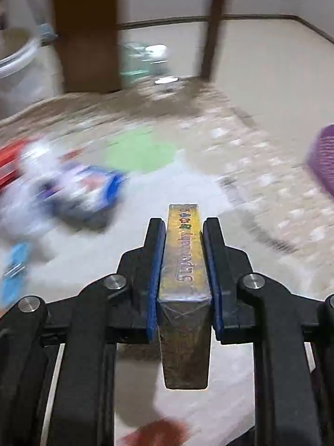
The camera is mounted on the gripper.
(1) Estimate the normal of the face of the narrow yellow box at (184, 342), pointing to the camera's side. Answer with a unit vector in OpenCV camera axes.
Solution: x=-0.06, y=0.51, z=-0.86
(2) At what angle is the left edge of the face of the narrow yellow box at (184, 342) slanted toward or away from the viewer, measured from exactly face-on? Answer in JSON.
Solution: {"direction": "none", "degrees": 0}
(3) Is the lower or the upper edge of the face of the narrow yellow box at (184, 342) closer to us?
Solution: upper
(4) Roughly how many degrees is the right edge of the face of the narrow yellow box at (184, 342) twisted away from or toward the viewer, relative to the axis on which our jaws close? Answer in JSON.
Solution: {"direction": "toward", "degrees": 1}
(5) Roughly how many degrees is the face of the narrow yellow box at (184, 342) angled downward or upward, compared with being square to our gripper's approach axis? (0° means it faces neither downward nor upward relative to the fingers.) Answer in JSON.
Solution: {"direction": "down", "degrees": 1}
